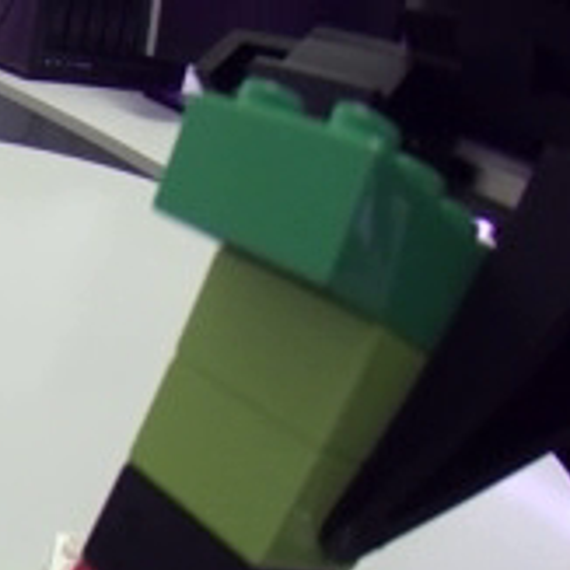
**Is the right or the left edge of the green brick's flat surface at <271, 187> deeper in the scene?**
Left

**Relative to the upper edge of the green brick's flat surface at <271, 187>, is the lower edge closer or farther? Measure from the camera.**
Closer

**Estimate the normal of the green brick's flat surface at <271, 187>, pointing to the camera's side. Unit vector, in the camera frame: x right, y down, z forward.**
[-0.52, -0.20, -0.83]

